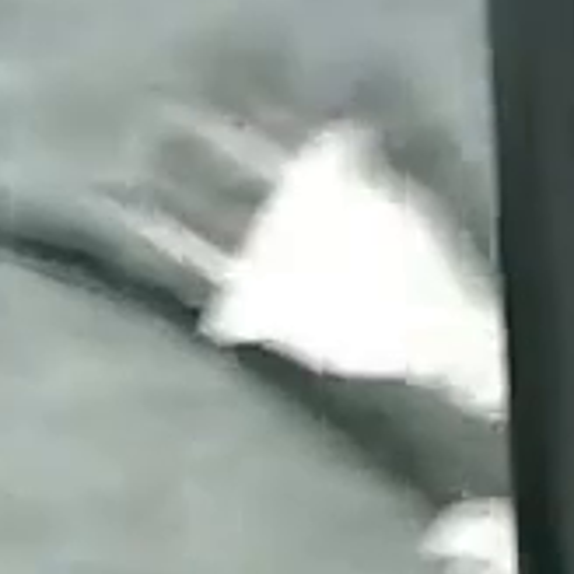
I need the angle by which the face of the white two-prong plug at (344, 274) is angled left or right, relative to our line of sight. Left by 14 degrees.
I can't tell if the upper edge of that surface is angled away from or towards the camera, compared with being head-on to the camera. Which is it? Towards.
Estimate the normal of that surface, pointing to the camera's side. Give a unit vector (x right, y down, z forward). [-0.26, 0.18, -0.95]
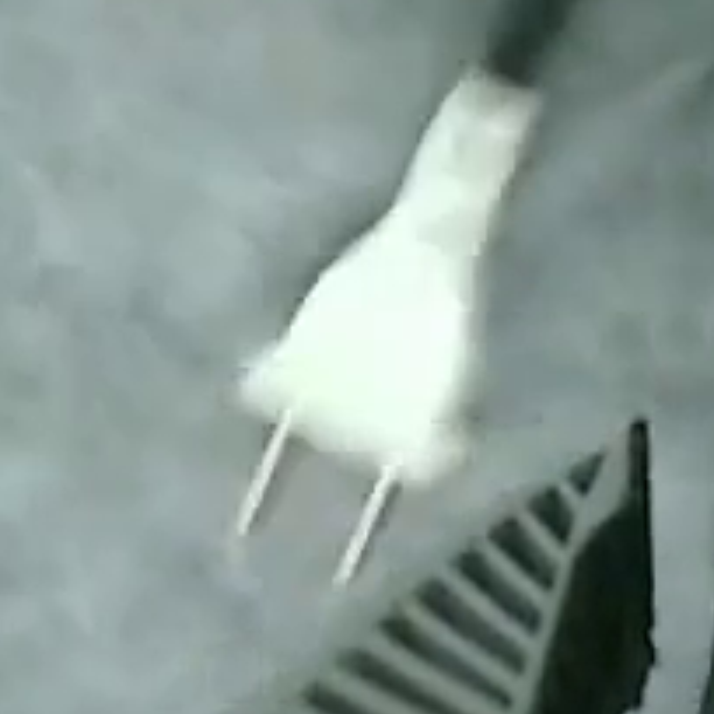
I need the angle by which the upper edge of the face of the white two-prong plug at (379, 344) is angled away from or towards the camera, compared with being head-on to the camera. Towards by 5 degrees.
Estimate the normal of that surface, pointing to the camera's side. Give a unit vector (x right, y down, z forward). [-0.23, 0.08, -0.97]
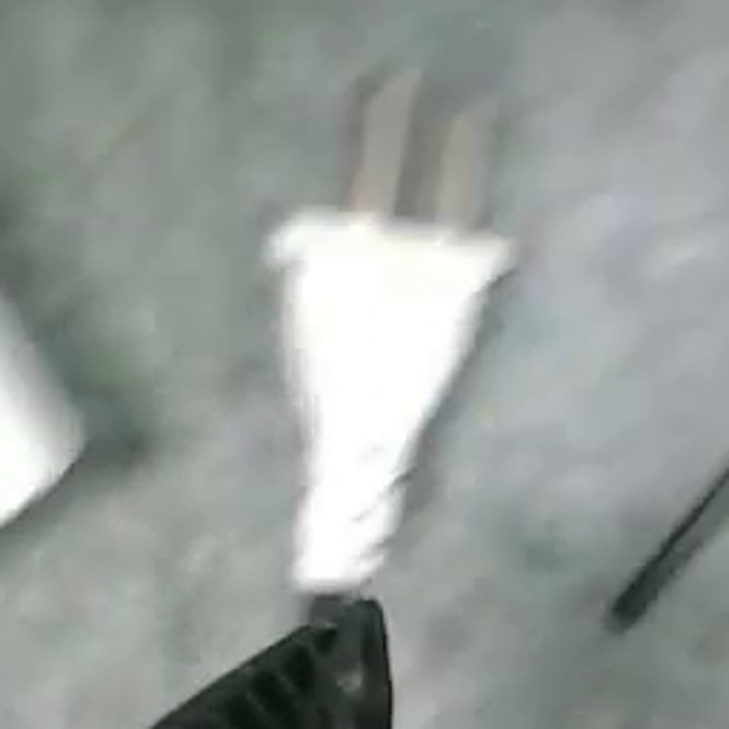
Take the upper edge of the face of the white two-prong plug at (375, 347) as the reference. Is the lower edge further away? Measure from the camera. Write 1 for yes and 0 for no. 1
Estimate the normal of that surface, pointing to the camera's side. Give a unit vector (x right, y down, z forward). [0.05, 0.19, -0.98]
